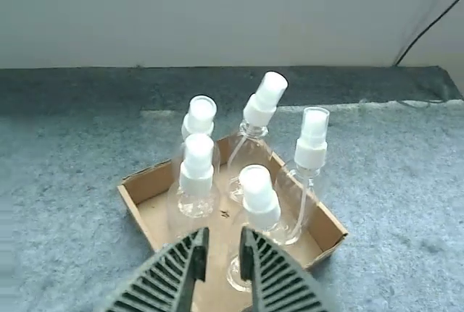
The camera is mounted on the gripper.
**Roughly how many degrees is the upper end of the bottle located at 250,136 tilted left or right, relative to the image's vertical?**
22 deg right.

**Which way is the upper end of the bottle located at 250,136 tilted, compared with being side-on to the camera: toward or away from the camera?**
Toward.

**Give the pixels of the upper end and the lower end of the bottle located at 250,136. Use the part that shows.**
276,73 and 225,197

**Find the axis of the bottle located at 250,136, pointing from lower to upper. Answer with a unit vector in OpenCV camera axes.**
(0.21, -0.58, -0.79)

